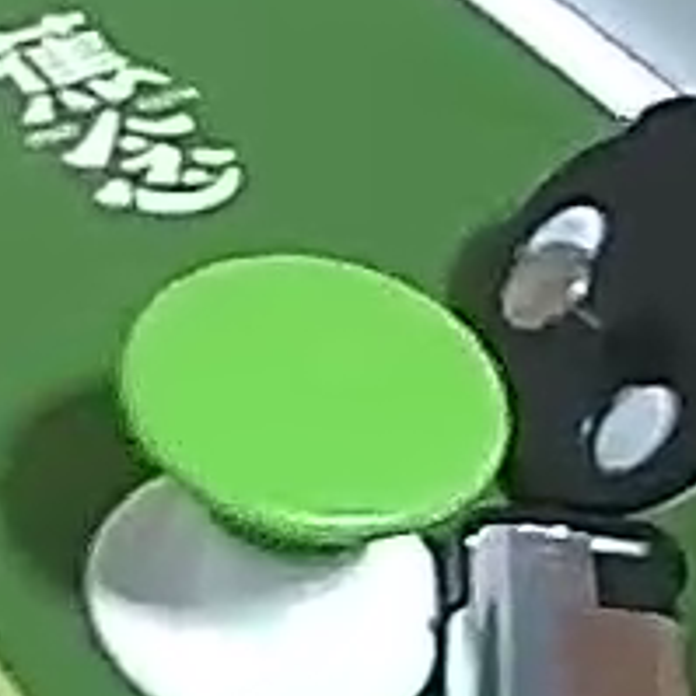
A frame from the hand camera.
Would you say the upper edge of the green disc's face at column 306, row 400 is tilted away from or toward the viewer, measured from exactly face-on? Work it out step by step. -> Normal (right, down, forward): [0.19, -0.72, -0.67]
Result: away
